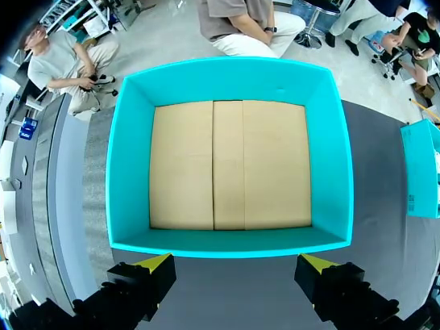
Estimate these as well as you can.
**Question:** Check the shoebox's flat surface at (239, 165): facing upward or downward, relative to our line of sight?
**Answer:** Up

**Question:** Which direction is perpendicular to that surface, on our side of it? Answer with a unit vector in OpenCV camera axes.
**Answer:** x=-0.08, y=-0.16, z=-0.98

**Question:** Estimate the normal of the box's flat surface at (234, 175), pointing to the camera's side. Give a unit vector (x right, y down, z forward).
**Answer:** x=-0.08, y=-0.16, z=-0.98

